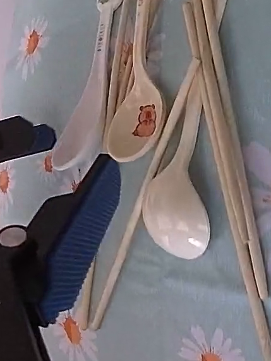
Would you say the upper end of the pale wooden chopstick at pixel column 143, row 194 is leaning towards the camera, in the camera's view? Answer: Yes
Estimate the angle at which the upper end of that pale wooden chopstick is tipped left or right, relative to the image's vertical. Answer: Right by 21°
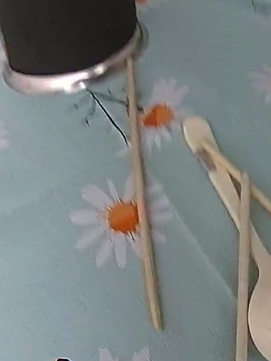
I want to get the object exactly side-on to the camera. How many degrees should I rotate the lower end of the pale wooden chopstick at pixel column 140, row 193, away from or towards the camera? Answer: Turn it away from the camera by 38°
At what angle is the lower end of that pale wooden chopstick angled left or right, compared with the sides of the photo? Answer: Right by 6°
